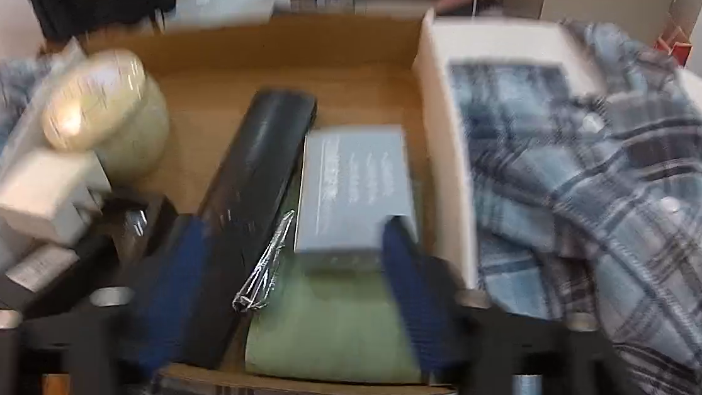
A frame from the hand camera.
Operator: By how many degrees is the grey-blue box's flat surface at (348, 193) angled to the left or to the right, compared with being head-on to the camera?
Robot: 5° to the left
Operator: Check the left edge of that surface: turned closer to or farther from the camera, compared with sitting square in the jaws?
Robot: farther from the camera
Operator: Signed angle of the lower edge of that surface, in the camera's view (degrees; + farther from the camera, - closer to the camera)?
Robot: -34
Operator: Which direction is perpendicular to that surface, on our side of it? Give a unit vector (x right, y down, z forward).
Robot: (-0.07, -0.55, -0.83)
